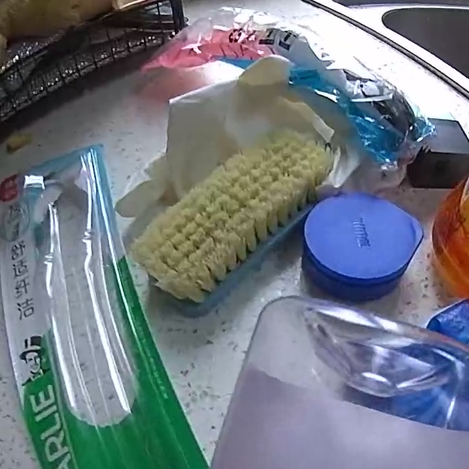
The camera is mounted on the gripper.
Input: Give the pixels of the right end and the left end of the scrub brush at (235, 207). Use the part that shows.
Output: (321, 138) and (156, 284)
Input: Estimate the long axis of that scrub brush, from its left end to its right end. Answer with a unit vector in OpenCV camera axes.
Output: (0.68, -0.65, 0.34)
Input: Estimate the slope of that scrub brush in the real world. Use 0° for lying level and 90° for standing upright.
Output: 4 deg
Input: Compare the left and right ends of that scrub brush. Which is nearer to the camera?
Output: Left
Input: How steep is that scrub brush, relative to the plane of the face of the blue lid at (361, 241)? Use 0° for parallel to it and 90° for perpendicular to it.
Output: 2 deg
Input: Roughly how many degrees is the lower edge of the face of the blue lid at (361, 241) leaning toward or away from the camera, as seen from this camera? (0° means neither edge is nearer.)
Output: Toward by 37 deg
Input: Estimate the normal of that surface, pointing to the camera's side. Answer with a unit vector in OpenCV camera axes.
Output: (-0.12, -0.61, -0.79)
